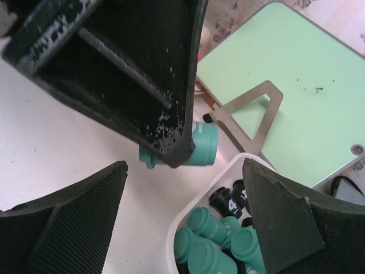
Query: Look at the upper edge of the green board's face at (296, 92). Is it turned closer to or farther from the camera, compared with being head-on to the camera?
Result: farther from the camera
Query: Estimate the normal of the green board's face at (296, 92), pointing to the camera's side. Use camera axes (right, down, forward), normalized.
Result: x=-0.39, y=-0.29, z=-0.88
